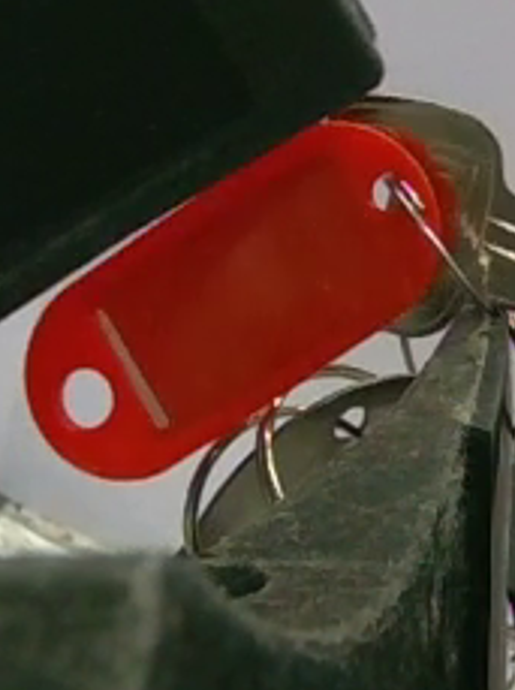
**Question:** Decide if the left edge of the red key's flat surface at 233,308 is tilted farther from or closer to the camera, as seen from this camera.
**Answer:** Farther.

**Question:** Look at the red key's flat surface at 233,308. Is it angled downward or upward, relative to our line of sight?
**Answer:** Down.

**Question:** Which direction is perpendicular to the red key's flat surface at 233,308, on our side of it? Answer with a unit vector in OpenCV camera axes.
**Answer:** [-0.18, 0.24, -0.95]

